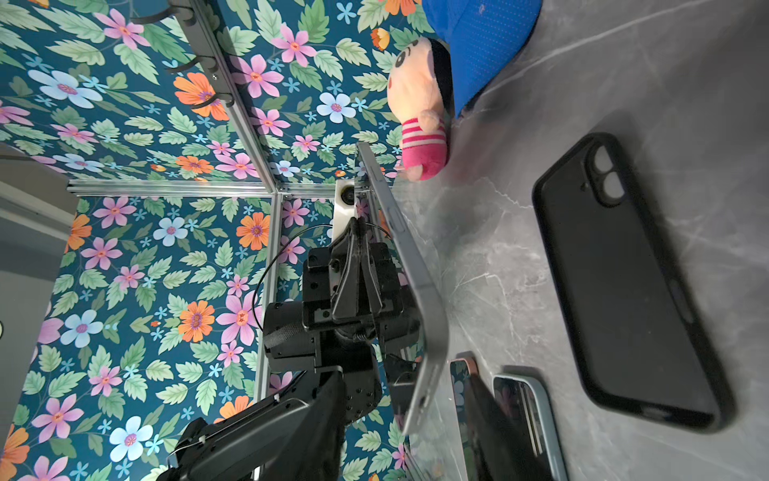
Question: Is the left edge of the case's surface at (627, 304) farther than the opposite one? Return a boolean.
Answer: True

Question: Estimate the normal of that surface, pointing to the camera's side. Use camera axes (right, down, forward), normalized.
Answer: [-0.99, 0.02, -0.14]

